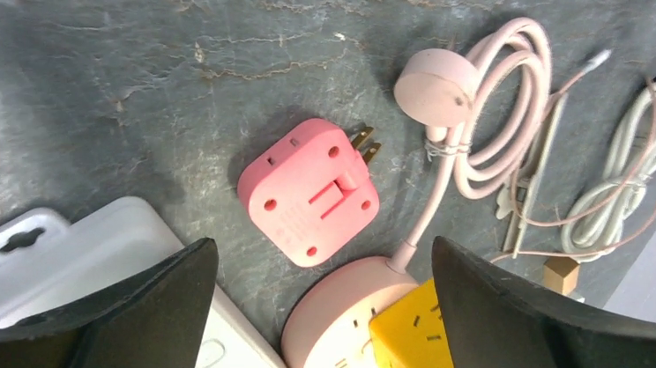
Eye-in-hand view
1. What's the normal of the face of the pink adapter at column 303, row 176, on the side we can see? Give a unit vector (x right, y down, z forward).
x=0.50, y=0.45, z=-0.74
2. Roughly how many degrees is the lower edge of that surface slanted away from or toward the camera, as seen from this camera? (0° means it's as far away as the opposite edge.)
29 degrees away.
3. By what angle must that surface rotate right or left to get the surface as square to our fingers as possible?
Turn it 31 degrees left.
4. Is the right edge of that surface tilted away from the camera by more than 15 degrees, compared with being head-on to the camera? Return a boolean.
True
